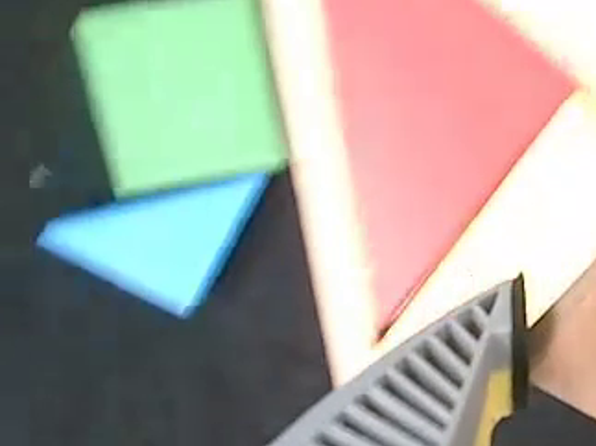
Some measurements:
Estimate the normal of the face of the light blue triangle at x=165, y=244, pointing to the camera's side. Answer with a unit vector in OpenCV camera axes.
[-0.25, 0.26, -0.93]

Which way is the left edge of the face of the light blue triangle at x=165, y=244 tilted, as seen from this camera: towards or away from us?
Away.

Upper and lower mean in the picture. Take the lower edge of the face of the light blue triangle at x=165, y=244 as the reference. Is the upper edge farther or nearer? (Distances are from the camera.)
Nearer.

